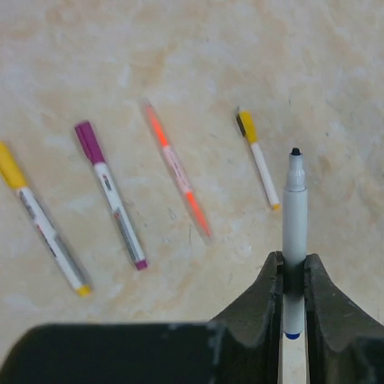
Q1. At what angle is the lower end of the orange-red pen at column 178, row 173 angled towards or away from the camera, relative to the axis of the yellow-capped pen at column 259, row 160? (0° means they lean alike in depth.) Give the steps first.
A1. Ends: lower column 209, row 237; upper column 145, row 103
Axis, upper to lower (right, down, forward): [0.41, 0.89, -0.19]
Other ends: lower column 277, row 209; upper column 240, row 108
Other axis, upper to lower: [0.31, 0.93, -0.18]
Result: 1 deg towards.

